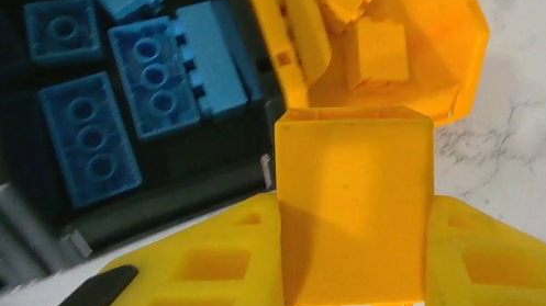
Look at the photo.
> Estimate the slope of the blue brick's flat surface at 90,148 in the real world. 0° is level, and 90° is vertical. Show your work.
Normal (right, down, forward): [0.13, -0.09, -0.99]
Up: [0.10, -0.11, -0.99]
Result: 2 deg.
